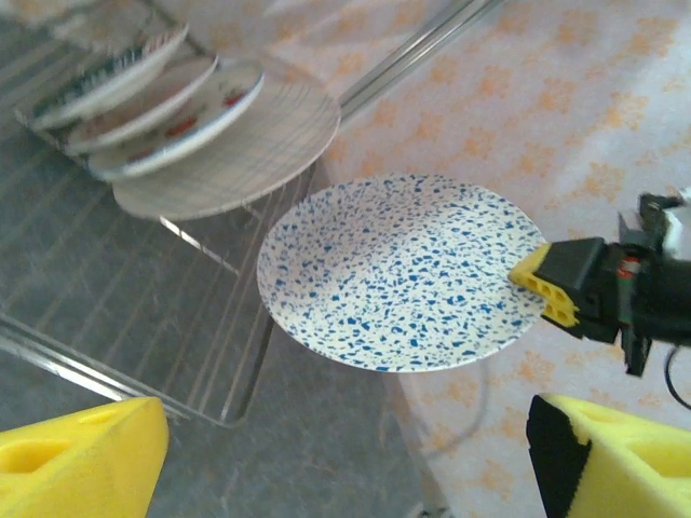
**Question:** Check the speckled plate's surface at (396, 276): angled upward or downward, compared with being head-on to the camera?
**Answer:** Up

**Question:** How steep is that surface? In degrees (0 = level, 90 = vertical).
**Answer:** 54°

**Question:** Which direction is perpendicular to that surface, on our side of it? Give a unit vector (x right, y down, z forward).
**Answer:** [-0.09, -0.74, -0.66]

